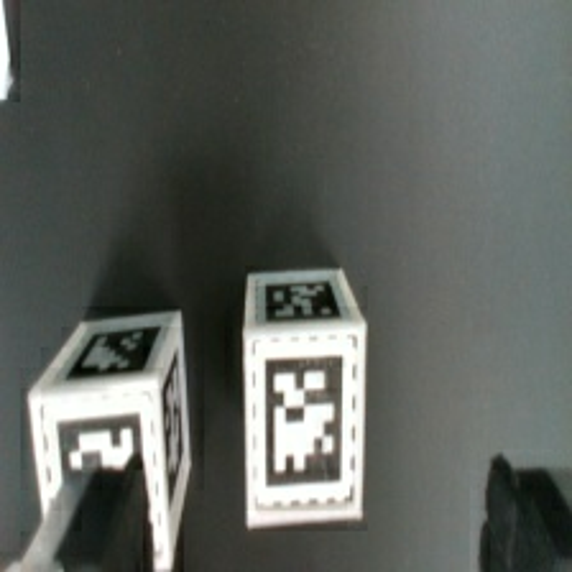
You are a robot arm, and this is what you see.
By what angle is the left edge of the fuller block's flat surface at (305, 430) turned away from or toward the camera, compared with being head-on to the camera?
6 degrees toward the camera

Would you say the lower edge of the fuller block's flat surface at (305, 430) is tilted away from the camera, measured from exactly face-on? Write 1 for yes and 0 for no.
1

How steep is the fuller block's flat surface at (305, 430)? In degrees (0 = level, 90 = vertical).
1 degree

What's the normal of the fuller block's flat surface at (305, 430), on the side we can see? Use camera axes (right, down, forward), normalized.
[0.06, 0.25, -0.97]

